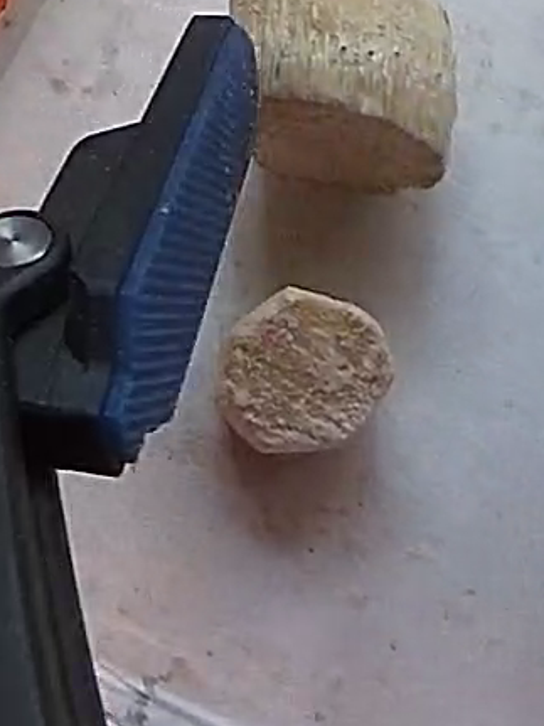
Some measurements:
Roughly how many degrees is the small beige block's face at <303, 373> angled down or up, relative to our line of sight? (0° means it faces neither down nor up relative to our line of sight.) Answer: down by 6°
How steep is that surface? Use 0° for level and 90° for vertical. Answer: 11°
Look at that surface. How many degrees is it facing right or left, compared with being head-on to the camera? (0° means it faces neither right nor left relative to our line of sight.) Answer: right by 7°
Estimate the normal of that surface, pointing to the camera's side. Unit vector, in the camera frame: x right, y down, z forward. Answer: (0.10, 0.10, -0.99)
